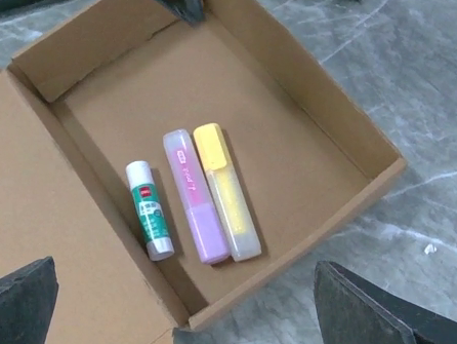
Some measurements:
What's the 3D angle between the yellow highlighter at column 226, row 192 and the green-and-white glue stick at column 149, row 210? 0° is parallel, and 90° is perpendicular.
2 degrees
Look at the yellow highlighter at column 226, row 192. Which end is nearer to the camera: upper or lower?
the lower end
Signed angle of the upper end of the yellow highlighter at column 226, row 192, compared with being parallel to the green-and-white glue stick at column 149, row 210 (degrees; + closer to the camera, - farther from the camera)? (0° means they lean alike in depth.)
1
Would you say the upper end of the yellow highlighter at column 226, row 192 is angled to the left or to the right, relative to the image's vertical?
to the left
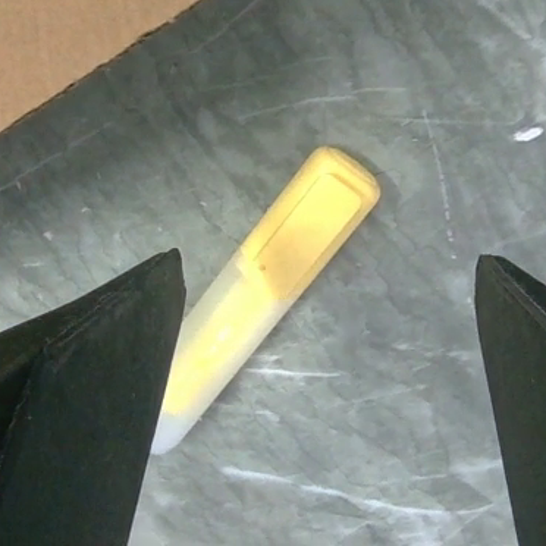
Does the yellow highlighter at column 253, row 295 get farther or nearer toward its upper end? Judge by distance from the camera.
nearer
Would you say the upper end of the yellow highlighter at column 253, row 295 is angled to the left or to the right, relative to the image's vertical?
to the right
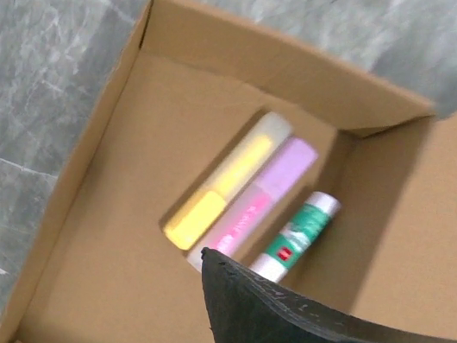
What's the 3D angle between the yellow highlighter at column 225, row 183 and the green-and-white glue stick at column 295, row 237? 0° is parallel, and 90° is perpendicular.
3 degrees
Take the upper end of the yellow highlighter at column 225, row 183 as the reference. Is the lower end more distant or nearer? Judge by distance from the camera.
nearer
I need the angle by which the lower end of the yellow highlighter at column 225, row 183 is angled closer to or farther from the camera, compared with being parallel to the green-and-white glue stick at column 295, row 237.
closer to the camera by 2 degrees
